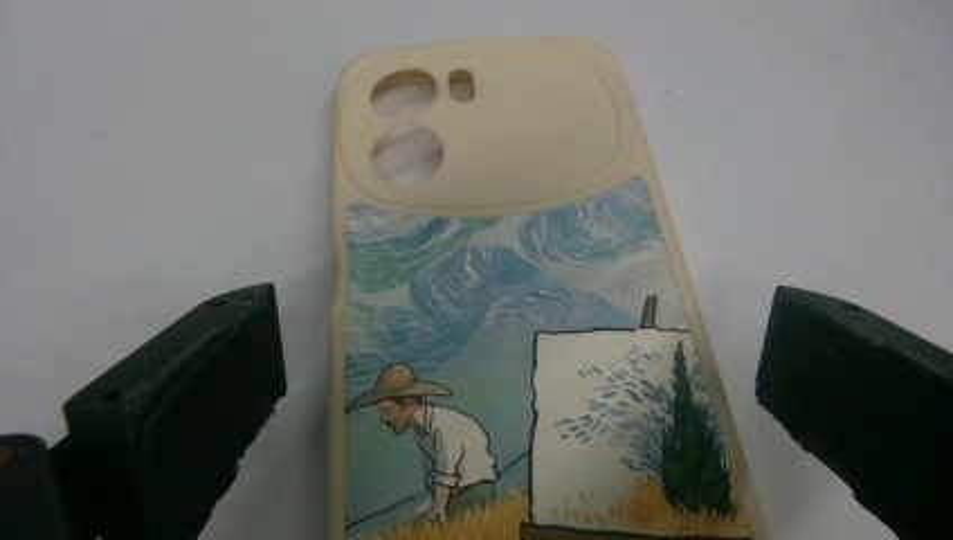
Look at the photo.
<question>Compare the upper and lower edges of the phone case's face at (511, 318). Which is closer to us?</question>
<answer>the lower edge</answer>
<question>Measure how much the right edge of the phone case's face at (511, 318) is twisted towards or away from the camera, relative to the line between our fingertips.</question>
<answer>1° towards the camera</answer>
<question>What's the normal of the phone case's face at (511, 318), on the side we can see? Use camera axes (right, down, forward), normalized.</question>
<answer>(-0.02, -0.44, -0.90)</answer>
